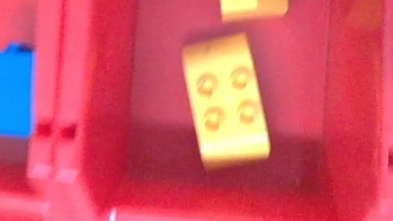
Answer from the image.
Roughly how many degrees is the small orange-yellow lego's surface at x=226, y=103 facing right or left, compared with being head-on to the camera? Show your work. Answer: Normal (right, down, forward): [-0.08, -0.04, -1.00]
Result: 1 degree left
